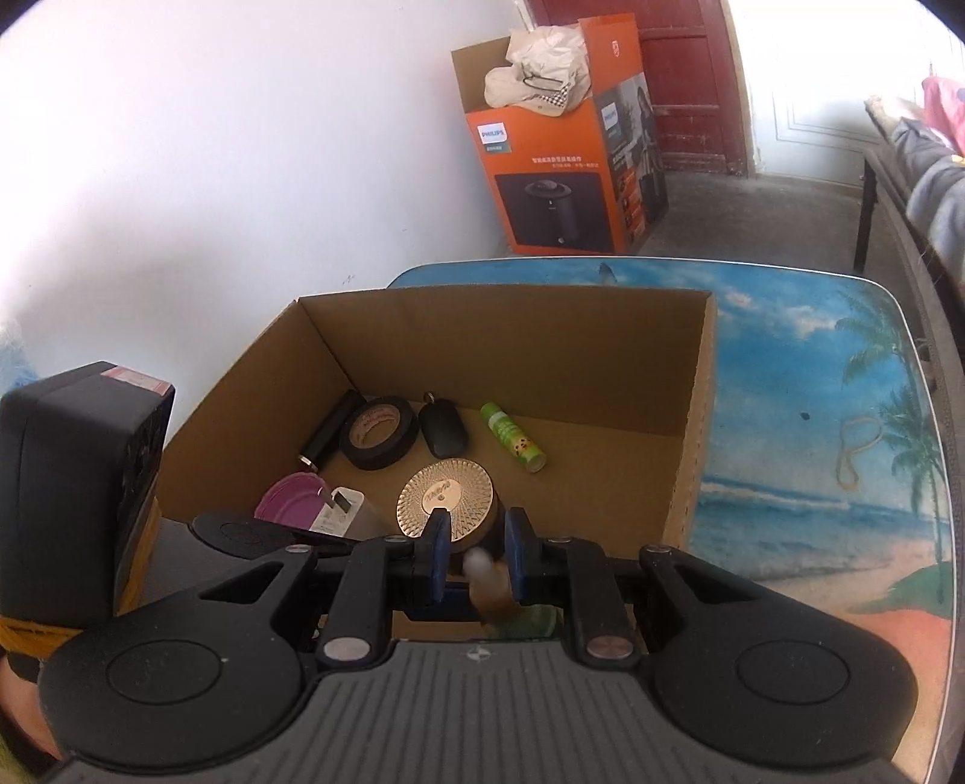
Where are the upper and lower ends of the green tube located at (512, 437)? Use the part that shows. (484, 405) and (540, 469)
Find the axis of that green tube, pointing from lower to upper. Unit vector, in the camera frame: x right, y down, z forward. (-0.46, -0.51, 0.72)
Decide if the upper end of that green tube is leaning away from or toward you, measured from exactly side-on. away
